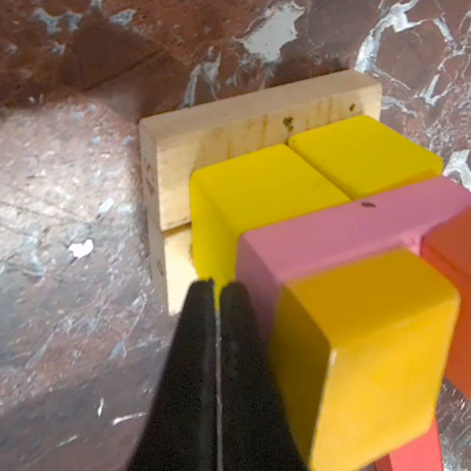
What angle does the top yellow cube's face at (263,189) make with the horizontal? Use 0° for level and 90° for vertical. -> 89 degrees
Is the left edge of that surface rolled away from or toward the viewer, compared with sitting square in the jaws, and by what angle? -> Away from the viewer by 2 degrees
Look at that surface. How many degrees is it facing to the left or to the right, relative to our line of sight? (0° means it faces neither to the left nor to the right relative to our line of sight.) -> 0 degrees
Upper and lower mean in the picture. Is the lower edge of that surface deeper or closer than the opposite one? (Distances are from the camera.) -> Closer
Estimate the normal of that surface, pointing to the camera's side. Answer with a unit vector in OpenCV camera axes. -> x=-0.02, y=-0.77, z=-0.64
